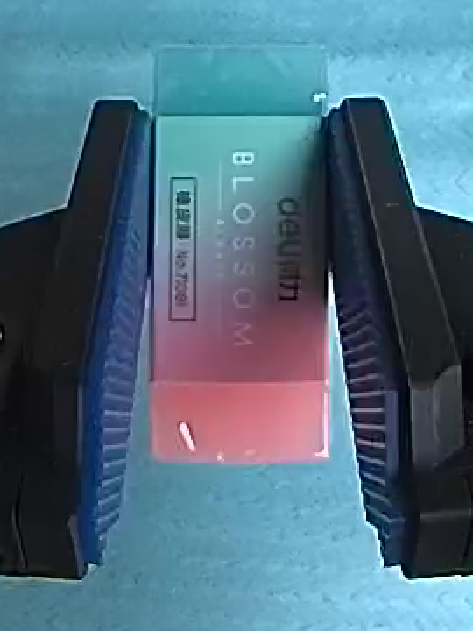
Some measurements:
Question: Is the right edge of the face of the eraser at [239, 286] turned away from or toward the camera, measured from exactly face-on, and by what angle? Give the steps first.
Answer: Normal (right, down, forward): (0.05, 0.21, -0.98)
Result: Away by 3°.

